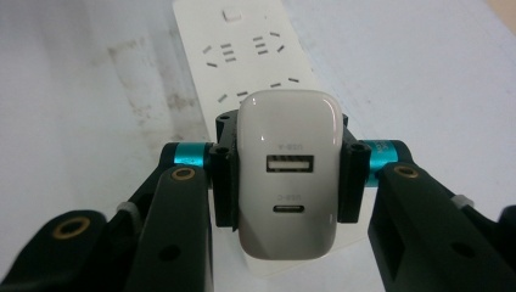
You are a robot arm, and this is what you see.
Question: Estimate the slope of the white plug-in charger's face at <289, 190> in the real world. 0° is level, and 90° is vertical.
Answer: 27 degrees.

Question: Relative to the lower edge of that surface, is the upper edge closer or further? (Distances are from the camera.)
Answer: Closer.

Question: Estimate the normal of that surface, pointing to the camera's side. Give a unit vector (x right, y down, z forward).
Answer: [-0.04, 0.15, -0.99]

